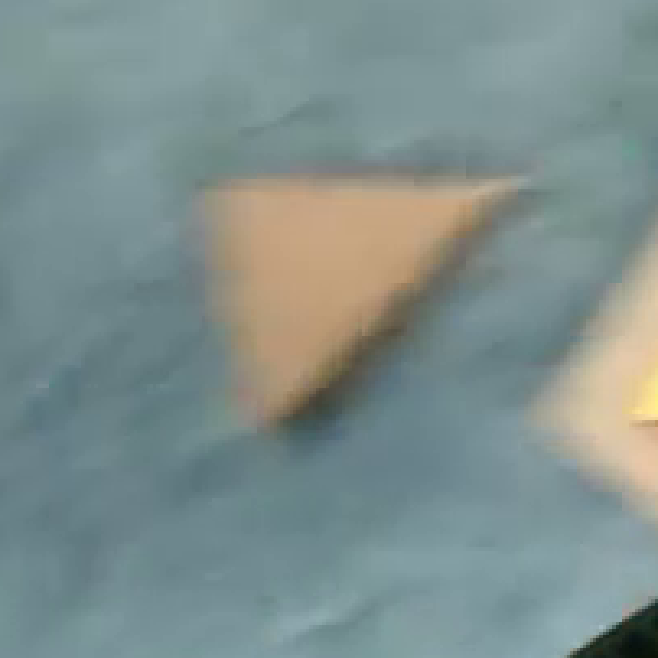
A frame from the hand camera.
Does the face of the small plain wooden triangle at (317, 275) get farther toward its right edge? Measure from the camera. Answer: nope
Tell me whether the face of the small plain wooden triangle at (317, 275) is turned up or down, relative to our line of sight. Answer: down
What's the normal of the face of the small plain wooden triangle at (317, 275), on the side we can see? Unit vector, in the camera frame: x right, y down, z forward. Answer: [-0.34, 0.24, -0.91]
